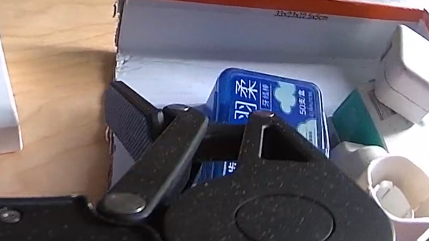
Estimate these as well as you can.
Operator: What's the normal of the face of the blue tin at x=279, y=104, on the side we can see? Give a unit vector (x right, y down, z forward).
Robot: [0.32, -0.44, -0.84]
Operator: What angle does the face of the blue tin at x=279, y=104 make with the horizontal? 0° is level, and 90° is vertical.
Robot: 4°
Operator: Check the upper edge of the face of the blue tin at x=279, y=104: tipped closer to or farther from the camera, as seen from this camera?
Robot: farther from the camera
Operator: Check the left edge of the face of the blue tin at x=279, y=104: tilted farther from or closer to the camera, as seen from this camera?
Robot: closer to the camera
